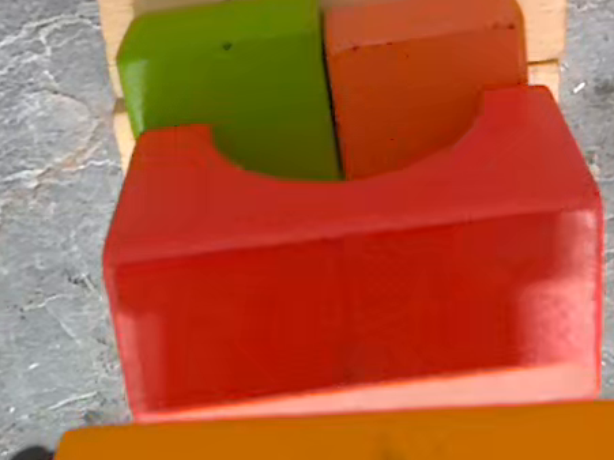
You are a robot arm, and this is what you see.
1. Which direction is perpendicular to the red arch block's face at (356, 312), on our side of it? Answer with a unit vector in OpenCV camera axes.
[0.02, 0.55, -0.83]
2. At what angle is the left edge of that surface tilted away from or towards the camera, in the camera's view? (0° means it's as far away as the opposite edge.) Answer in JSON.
{"direction": "towards", "degrees": 5}
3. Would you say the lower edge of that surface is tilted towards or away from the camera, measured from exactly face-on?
Away.
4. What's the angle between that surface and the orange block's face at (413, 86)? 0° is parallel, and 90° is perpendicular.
4 deg.
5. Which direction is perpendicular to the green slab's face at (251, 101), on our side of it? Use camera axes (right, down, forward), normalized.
[0.03, 0.49, -0.87]
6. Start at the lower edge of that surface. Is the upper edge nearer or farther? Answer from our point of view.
Nearer.
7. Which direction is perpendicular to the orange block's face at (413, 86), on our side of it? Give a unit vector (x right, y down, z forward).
[-0.02, 0.50, -0.87]
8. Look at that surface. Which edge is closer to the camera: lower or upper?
Upper.
